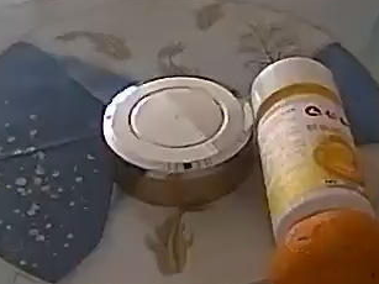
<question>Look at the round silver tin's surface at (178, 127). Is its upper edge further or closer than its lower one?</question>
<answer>further</answer>
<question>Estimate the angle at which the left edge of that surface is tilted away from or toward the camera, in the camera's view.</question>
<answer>5° away</answer>
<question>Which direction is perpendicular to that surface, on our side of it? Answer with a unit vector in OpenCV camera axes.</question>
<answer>x=-0.05, y=-0.74, z=-0.67</answer>
